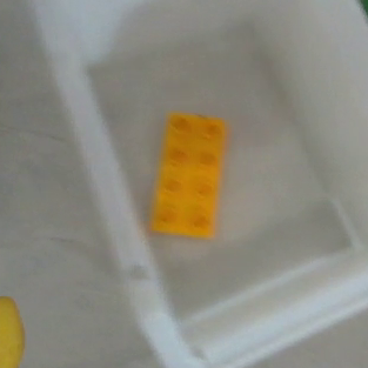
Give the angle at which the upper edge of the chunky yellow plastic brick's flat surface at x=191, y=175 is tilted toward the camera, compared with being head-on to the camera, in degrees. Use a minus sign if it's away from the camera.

-8

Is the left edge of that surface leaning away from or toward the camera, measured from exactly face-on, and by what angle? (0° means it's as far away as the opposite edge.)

3 degrees toward

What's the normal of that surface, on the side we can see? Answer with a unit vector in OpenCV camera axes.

x=0.04, y=-0.12, z=-0.99

